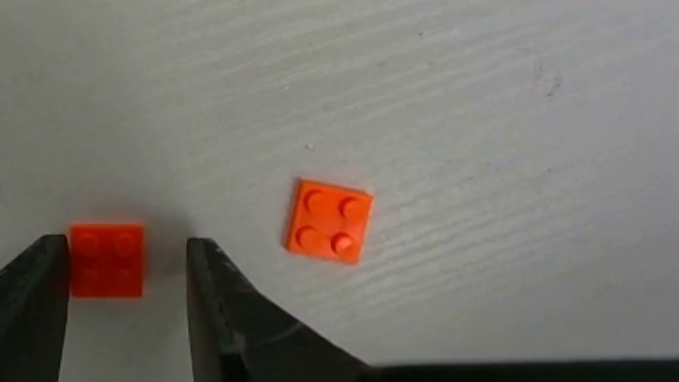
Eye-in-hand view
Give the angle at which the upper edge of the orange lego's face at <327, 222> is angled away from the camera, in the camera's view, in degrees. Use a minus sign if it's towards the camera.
-6
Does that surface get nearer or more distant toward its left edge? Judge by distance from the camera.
Nearer
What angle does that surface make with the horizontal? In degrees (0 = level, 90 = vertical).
4°
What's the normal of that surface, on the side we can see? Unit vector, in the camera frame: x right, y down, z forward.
x=0.25, y=0.06, z=-0.97
